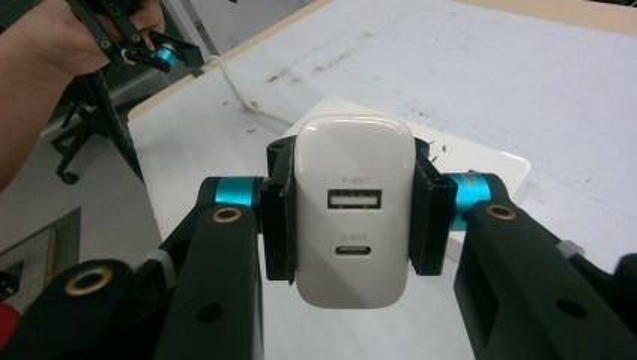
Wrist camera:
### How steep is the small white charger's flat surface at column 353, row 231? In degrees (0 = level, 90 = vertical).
53°

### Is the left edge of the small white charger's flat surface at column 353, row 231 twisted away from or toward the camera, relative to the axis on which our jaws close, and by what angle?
away by 3°

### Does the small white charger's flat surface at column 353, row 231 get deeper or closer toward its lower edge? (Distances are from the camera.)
deeper

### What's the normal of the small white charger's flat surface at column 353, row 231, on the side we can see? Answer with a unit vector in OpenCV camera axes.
x=-0.05, y=0.18, z=-0.98

